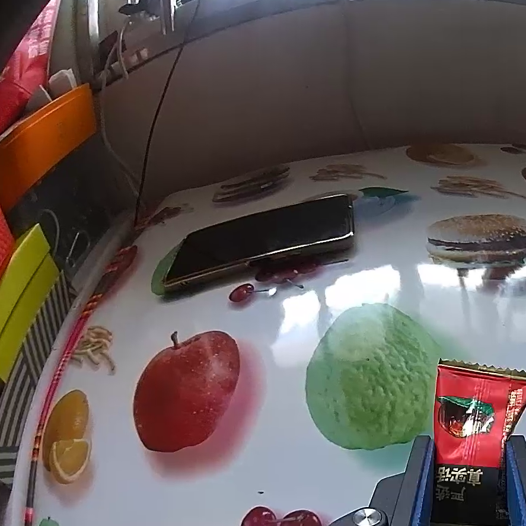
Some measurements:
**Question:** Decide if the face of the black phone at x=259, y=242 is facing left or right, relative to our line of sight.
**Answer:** left

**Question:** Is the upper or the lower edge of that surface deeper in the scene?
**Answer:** the upper edge

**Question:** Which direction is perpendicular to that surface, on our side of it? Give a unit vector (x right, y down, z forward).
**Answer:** x=-0.33, y=-0.77, z=-0.55

